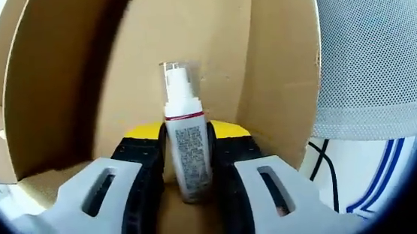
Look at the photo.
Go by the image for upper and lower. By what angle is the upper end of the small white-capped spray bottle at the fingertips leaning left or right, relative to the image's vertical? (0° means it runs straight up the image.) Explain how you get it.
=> Ends: upper (175, 61); lower (197, 201)
Result: 9 degrees left.
